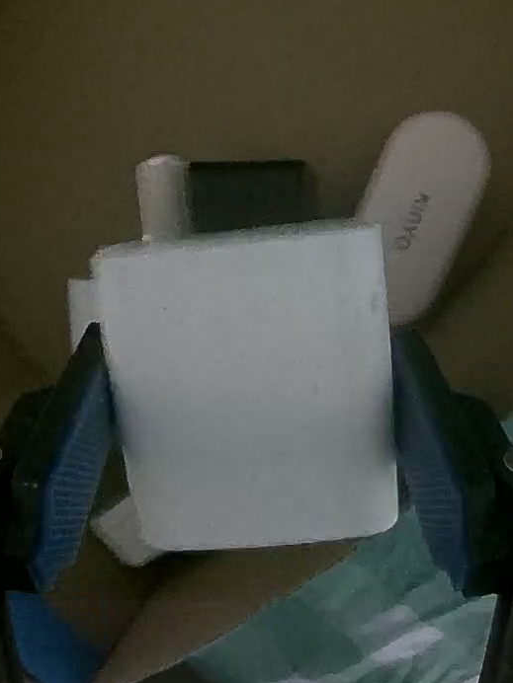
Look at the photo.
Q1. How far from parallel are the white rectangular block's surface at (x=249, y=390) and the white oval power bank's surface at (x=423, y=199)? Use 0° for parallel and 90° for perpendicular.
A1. 10 deg

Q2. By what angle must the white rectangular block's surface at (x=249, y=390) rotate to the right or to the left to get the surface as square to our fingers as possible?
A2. turn it to the right by 4 deg

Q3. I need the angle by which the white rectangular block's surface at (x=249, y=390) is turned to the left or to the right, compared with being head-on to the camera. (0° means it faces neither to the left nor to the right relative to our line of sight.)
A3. to the left by 4 deg

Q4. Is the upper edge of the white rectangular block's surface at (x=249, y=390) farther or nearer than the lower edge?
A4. nearer

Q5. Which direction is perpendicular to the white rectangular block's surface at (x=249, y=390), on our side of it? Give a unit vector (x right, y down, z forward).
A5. x=-0.06, y=0.22, z=-0.97

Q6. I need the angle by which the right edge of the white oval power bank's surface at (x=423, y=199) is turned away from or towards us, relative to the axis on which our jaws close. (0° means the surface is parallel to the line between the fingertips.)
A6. towards us by 13 deg

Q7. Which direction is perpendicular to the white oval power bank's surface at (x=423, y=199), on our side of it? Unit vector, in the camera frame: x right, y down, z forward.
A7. x=-0.22, y=0.17, z=-0.96

